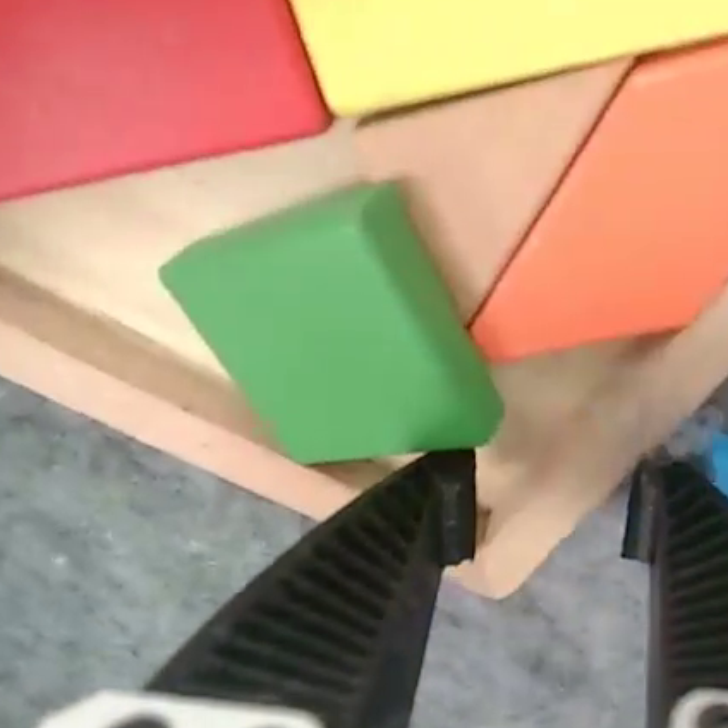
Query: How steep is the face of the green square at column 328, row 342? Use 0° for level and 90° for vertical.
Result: 11 deg
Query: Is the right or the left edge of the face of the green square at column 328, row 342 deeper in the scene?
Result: the left edge
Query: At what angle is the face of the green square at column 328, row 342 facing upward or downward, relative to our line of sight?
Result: 40 deg downward
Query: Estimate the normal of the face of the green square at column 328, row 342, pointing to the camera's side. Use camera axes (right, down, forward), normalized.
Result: x=-0.34, y=0.61, z=-0.71
